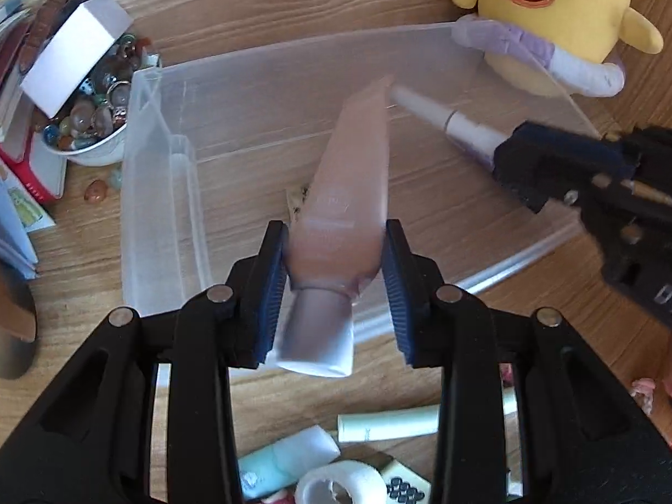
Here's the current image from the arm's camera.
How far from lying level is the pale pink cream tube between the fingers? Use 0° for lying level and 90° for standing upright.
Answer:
11°
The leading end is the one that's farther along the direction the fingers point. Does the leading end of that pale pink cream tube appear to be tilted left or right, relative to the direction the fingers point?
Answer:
right
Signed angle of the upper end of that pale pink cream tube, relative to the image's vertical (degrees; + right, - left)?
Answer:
14
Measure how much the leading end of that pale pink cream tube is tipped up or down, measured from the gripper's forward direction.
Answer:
up by 27°
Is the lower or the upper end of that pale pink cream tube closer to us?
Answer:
lower
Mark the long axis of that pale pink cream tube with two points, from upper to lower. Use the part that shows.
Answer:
x=376, y=75 and x=303, y=373
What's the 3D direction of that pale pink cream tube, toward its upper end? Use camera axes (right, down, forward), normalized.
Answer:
[0.20, -0.85, 0.49]
